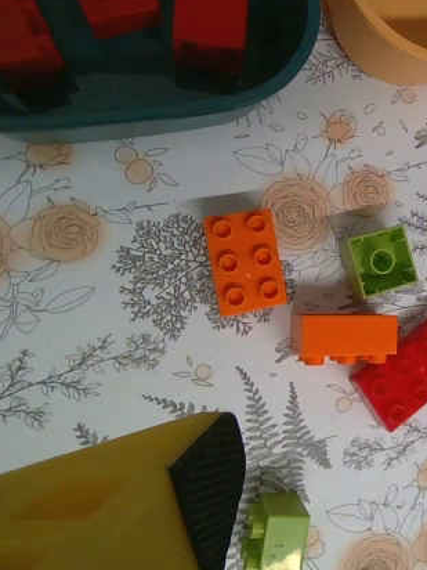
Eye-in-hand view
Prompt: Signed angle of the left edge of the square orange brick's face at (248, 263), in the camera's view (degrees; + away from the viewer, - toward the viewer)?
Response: -4

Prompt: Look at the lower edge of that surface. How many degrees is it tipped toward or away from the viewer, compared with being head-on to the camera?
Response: Toward by 3°.

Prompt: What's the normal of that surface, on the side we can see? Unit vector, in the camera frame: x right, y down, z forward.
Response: (0.02, -0.01, -1.00)

